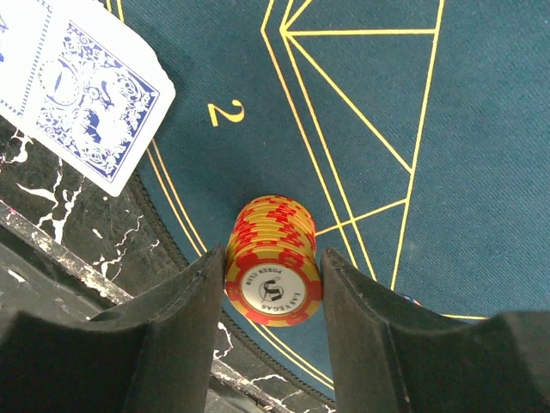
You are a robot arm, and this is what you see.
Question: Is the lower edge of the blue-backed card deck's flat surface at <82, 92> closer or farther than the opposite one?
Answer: farther

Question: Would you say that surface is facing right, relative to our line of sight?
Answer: no

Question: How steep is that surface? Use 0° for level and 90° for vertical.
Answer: 3 deg

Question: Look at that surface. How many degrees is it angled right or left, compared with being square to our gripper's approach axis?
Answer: left by 12 deg

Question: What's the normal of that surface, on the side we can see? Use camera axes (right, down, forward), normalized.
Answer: [-0.19, 0.44, -0.88]

